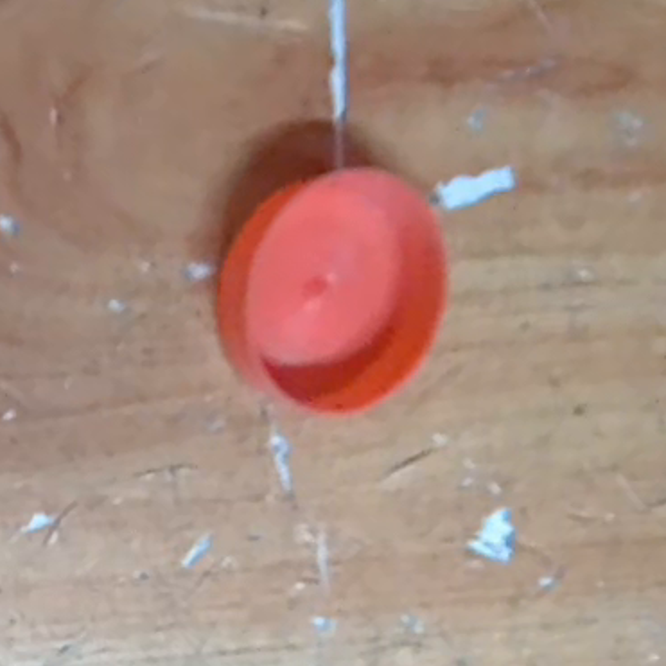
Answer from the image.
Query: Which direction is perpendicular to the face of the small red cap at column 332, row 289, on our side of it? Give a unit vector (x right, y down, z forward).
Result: x=0.52, y=0.21, z=-0.83
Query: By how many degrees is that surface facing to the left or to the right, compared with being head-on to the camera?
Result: 32° to the right.
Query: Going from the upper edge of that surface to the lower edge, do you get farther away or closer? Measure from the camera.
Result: Farther away.
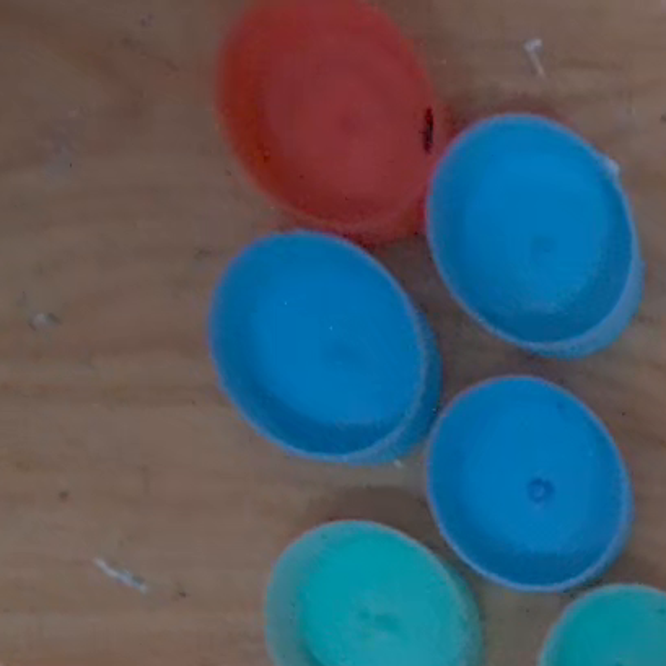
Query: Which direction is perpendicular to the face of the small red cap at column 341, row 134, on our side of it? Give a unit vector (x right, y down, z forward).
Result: x=-0.35, y=-0.14, z=-0.93
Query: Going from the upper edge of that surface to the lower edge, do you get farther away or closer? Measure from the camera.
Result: Closer.
